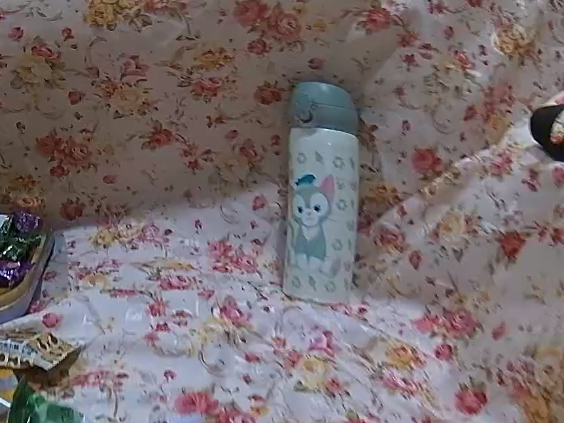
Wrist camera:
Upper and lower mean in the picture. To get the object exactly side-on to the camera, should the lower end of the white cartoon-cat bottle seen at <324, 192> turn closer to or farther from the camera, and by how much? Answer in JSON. {"turn": "none", "degrees": 0}
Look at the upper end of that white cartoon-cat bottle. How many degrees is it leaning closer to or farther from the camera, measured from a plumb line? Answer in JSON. {"direction": "farther", "degrees": 18}
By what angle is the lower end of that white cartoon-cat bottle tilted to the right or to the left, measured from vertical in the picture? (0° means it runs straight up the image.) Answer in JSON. {"direction": "left", "degrees": 2}
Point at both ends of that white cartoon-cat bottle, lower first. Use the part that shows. <316, 302> and <322, 82>
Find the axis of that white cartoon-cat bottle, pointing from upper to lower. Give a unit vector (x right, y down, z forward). (-0.07, 1.00, 0.04)
